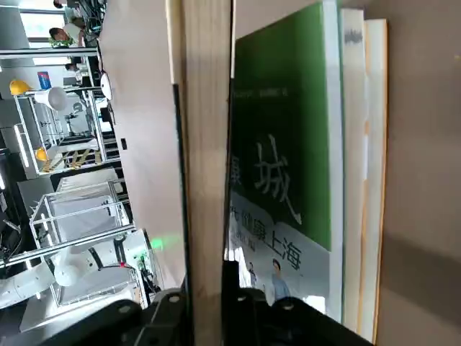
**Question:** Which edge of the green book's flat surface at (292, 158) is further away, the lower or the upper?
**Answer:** the lower edge

